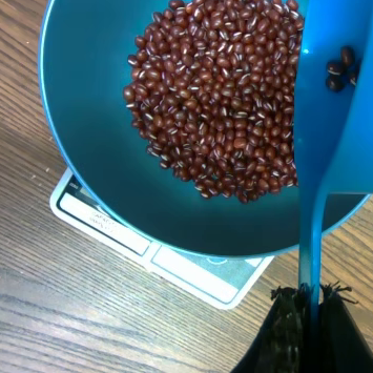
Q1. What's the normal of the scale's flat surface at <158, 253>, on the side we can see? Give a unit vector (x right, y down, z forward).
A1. x=-0.26, y=0.24, z=-0.93

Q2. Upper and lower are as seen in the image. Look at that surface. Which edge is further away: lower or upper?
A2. Lower

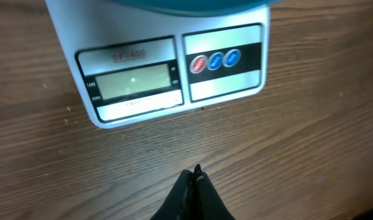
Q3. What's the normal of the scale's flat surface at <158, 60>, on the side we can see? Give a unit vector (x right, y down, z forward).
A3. x=0.25, y=0.40, z=-0.88

